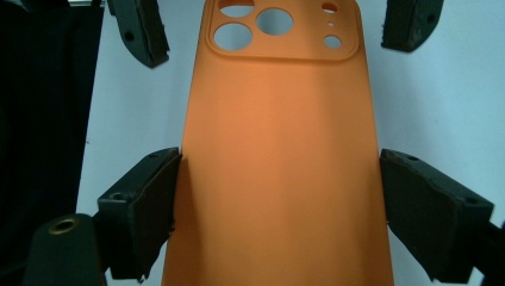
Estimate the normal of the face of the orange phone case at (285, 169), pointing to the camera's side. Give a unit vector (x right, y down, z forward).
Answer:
[0.00, -0.32, -0.95]
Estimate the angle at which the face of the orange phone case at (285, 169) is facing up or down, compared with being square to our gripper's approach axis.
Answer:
37 degrees up.
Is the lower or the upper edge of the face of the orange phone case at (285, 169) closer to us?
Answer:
The lower edge.
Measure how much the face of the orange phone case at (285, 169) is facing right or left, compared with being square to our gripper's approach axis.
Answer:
0 degrees.
